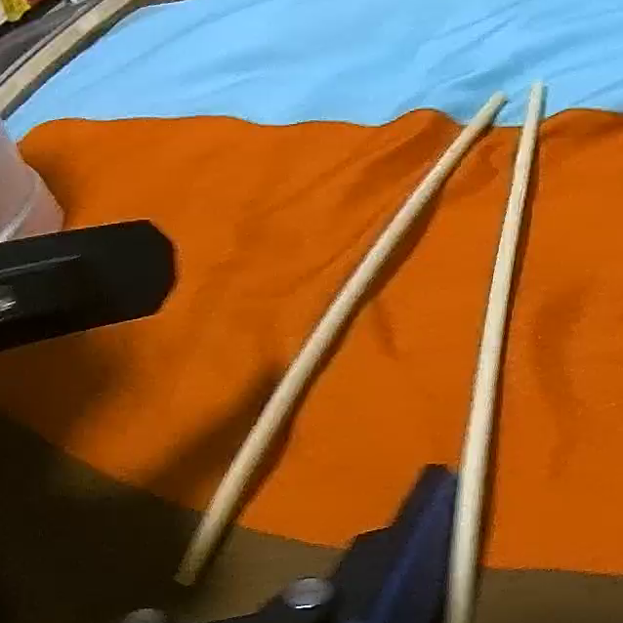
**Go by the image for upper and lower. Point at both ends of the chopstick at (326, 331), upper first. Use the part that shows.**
(503, 94) and (184, 586)

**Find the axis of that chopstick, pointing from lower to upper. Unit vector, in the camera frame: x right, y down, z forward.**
[0.53, -0.73, 0.43]

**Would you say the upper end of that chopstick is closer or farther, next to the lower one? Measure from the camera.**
Farther

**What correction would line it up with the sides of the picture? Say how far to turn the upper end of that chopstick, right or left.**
Turn it left by 33°

